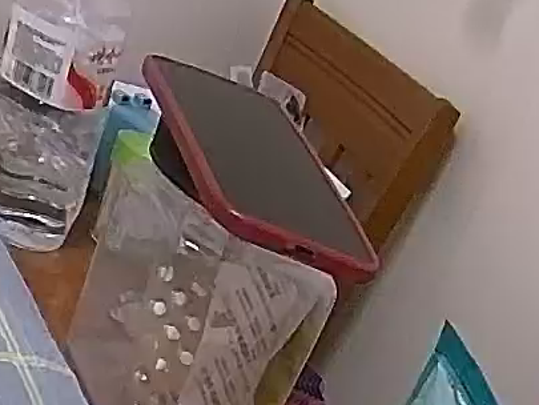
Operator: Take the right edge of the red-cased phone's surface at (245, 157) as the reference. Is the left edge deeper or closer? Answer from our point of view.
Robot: Closer
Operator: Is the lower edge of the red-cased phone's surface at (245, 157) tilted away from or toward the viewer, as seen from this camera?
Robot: Toward
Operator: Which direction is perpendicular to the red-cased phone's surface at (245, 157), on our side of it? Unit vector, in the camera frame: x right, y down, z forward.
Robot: (0.42, -0.83, -0.37)
